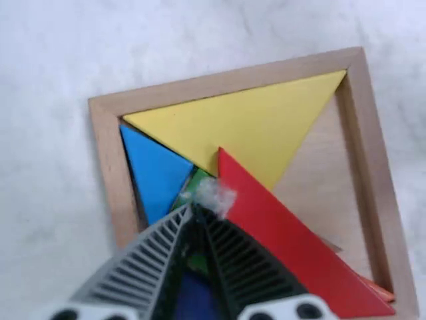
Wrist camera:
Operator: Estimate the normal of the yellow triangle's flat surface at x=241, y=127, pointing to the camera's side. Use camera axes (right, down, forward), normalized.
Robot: x=0.05, y=-0.01, z=-1.00
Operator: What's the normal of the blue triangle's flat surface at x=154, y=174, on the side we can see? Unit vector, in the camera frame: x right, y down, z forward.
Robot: x=0.04, y=-0.02, z=-1.00
